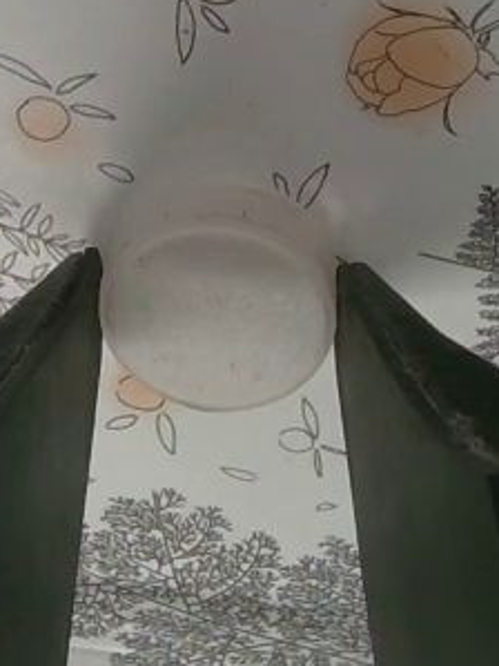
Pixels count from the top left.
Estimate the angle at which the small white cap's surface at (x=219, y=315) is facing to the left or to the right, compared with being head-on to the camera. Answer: Left by 3°
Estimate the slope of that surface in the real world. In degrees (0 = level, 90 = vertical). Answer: 6°
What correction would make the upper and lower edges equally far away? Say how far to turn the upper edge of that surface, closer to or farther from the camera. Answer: Turn it farther from the camera by 34°
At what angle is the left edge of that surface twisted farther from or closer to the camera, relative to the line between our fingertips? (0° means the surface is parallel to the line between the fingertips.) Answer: Farther by 1°
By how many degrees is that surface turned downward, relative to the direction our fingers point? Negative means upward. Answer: -26
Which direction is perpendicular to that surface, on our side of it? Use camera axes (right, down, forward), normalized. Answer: [-0.01, 0.57, -0.82]
